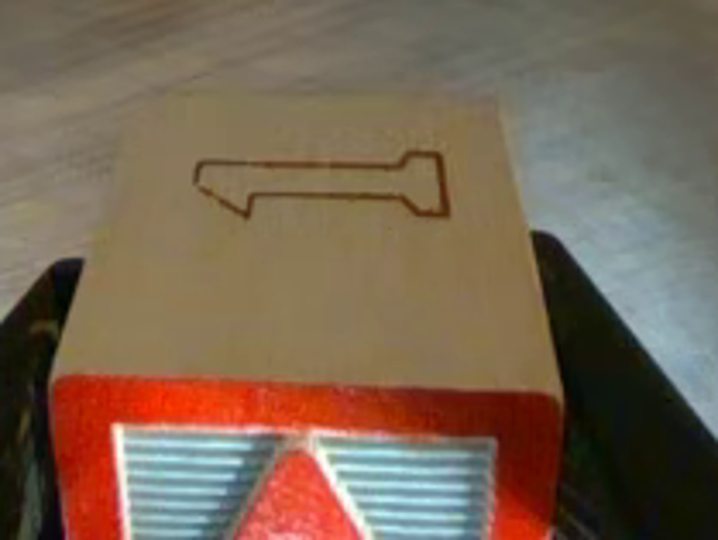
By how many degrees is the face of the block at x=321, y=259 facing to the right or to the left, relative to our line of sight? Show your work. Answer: Normal (right, down, forward): (0.05, -0.71, -0.71)
Result: 2 degrees to the right
